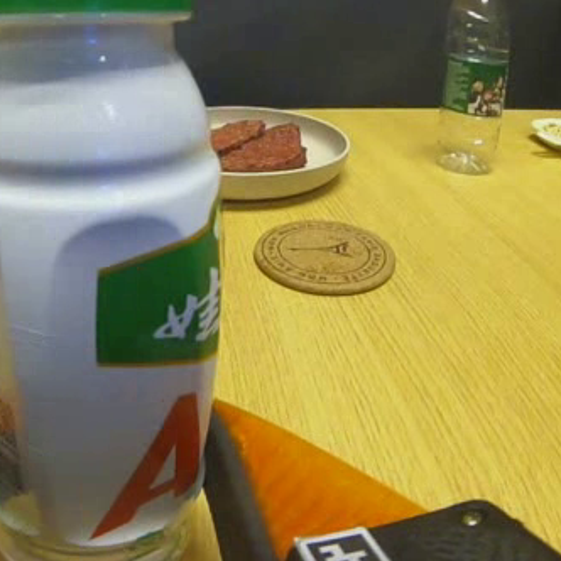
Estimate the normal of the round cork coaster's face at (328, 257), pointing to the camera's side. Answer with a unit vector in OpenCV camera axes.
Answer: (0.06, -0.80, -0.60)
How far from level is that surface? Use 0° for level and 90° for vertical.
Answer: 1 degree
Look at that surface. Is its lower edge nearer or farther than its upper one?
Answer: nearer
